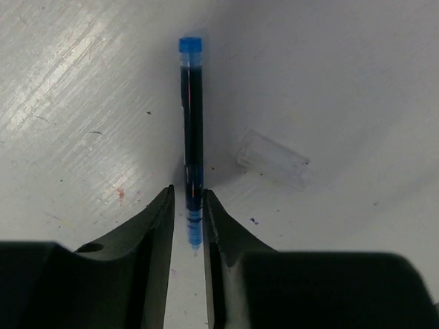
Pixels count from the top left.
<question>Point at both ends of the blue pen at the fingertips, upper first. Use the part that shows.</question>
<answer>(191, 37) and (195, 250)</answer>
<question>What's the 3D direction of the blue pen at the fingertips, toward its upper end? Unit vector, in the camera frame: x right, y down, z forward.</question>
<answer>[0.02, -0.88, -0.47]</answer>
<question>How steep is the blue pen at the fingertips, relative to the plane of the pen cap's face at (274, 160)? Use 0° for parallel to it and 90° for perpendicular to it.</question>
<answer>2°</answer>
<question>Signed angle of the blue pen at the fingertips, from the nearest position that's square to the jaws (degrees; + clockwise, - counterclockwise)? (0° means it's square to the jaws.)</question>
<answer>-1</answer>
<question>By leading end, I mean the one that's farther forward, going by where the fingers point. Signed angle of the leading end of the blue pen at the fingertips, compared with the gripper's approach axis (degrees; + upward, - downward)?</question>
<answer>67</answer>
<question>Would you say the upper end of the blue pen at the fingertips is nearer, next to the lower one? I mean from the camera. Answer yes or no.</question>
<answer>Yes</answer>
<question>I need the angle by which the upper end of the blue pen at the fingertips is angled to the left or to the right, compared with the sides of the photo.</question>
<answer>To the left by 1°</answer>
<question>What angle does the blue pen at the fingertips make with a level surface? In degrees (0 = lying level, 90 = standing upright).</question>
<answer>2°</answer>
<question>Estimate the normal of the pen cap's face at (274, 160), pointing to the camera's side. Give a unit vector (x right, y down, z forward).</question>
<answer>[0.14, 0.50, -0.85]</answer>
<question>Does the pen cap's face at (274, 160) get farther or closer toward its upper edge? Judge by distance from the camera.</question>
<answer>Closer</answer>
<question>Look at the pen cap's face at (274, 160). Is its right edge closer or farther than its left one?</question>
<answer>Farther</answer>
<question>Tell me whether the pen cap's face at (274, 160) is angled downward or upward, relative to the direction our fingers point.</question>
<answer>Upward</answer>
